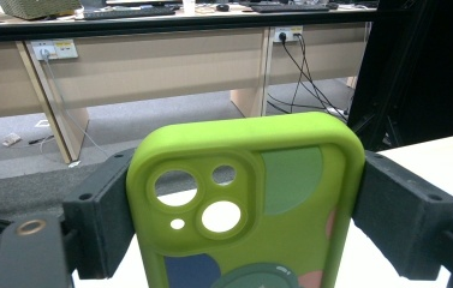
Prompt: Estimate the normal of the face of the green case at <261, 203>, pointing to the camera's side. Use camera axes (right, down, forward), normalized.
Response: [0.12, 0.32, -0.94]

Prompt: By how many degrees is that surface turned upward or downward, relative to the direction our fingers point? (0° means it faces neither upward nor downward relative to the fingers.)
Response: downward by 1 degree

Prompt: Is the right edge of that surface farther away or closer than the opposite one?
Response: farther away

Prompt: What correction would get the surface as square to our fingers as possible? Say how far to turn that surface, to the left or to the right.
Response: turn it to the left by 6 degrees

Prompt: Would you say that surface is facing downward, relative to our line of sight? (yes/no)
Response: yes

